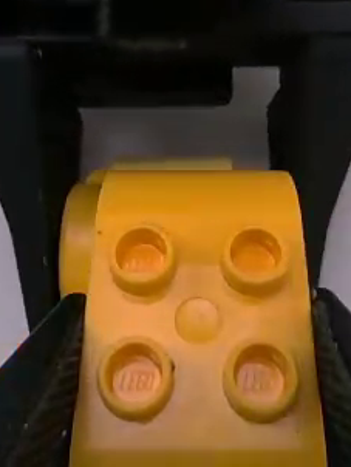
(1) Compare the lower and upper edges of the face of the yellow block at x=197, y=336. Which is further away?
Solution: Upper.
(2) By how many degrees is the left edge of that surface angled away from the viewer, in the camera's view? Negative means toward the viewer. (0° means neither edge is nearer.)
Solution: 2
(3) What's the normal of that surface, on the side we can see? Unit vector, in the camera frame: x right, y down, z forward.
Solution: (-0.07, -0.37, -0.93)
